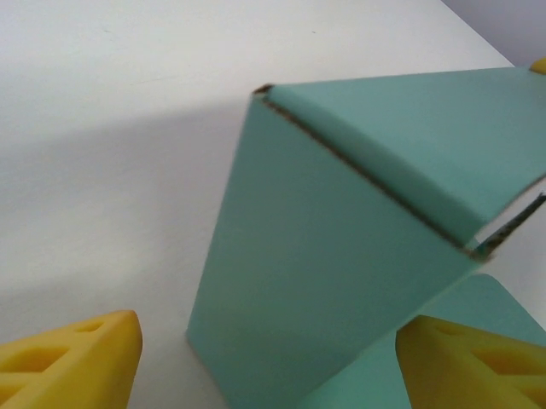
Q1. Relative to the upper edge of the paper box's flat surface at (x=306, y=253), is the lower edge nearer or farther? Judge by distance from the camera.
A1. Farther.

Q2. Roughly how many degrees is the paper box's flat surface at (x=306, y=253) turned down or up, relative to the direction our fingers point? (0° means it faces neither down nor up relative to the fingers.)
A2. Down by 3 degrees.

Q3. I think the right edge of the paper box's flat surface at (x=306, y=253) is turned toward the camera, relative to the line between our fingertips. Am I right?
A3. Yes.

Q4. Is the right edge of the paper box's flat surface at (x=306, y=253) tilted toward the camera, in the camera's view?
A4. Yes.

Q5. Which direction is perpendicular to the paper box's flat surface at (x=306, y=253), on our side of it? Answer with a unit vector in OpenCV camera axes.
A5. x=-0.64, y=0.38, z=-0.66

